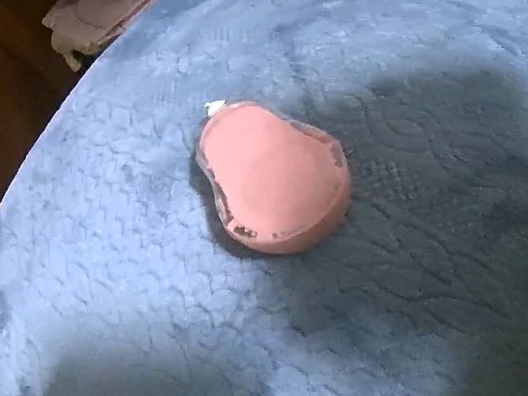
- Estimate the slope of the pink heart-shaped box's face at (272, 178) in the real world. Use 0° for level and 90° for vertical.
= 3 deg
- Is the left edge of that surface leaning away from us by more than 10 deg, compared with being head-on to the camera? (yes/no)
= yes
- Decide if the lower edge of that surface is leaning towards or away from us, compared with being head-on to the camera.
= towards
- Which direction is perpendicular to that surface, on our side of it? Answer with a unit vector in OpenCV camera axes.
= x=-0.34, y=-0.45, z=-0.82
